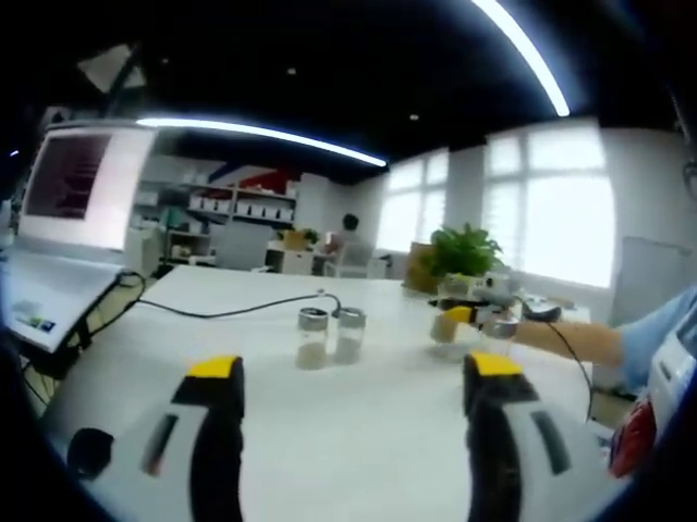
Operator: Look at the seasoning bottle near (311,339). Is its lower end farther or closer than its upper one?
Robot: Farther.
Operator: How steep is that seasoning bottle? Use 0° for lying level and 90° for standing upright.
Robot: 88°.
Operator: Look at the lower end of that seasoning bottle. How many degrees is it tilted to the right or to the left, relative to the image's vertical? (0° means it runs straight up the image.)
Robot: Left by 3°.
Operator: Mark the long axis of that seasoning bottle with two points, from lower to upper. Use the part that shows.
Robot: (310,369) and (313,308)
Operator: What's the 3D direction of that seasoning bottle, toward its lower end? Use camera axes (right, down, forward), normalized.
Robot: [-0.11, 0.99, 0.09]
